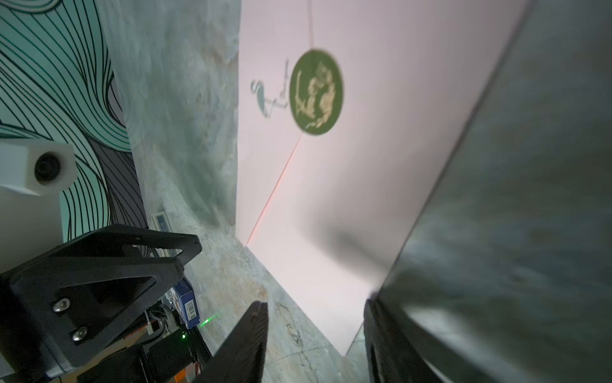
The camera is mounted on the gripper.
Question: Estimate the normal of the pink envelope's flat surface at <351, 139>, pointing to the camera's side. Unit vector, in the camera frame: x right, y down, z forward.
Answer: x=-0.70, y=0.27, z=-0.66

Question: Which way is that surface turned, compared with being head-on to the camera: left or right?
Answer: Left.

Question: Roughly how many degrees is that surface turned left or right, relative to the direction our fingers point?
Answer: Left by 43°.

